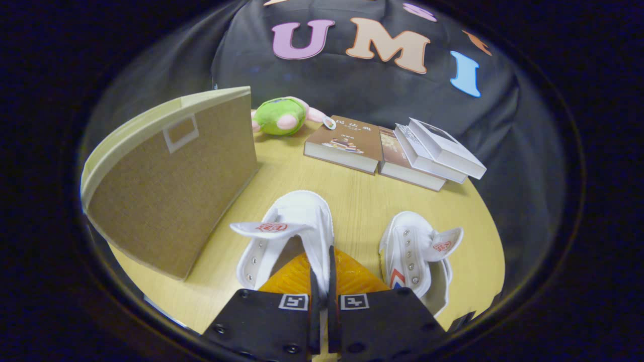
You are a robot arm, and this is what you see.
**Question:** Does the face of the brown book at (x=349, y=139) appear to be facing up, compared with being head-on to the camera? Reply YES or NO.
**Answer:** YES

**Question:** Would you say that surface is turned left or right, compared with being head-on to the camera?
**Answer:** Right

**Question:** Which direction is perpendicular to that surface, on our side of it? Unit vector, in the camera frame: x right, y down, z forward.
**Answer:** [0.15, -0.73, -0.67]

